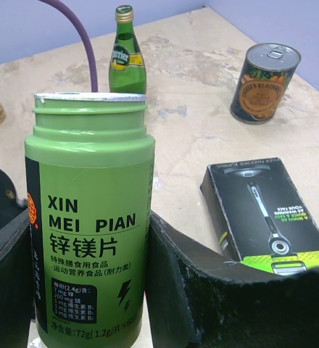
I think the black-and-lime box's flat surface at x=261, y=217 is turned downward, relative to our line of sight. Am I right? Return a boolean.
false
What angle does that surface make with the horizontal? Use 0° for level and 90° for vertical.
0°
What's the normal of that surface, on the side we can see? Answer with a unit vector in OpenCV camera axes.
[0.05, -0.60, -0.80]
